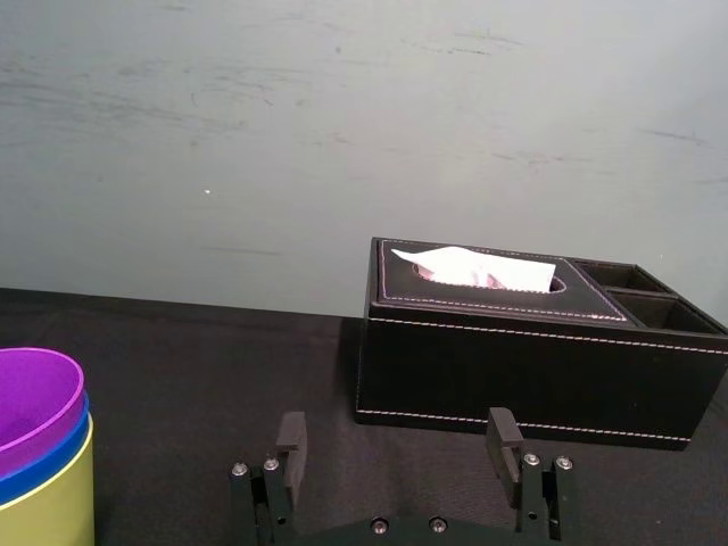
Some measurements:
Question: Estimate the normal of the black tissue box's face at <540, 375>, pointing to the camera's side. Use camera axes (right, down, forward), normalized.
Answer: (-0.03, 0.42, -0.91)

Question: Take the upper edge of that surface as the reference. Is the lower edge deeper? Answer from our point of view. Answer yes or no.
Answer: yes

